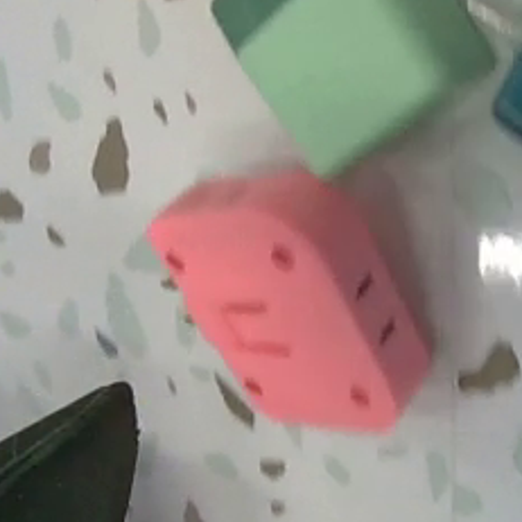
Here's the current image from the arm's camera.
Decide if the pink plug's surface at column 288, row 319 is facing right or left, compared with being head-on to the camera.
left

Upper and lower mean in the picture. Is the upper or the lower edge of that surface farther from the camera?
lower

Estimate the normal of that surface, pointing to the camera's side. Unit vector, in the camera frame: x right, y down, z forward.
(-0.56, 0.55, -0.62)

